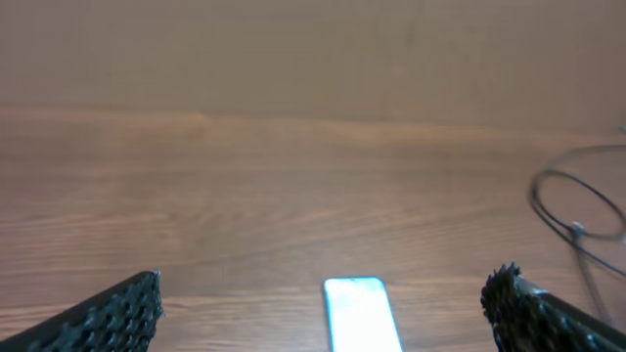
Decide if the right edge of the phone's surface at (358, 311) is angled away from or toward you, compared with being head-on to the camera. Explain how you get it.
Normal (right, down, forward): [0.15, -0.70, -0.70]
Result: Away

